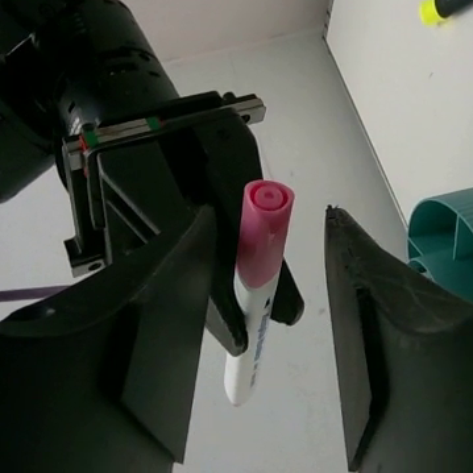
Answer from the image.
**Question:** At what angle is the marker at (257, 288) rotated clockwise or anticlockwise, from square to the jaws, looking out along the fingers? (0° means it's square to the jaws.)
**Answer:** 6 degrees clockwise

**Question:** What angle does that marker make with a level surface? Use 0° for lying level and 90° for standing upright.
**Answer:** 7 degrees

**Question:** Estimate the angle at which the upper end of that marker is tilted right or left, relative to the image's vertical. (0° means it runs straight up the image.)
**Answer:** 6 degrees right

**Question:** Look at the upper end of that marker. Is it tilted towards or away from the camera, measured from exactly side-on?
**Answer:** Towards

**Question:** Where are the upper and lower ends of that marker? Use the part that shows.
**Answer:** (269, 180) and (244, 406)

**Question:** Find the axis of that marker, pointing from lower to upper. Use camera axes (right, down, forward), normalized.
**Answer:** [0.03, -0.65, -0.76]

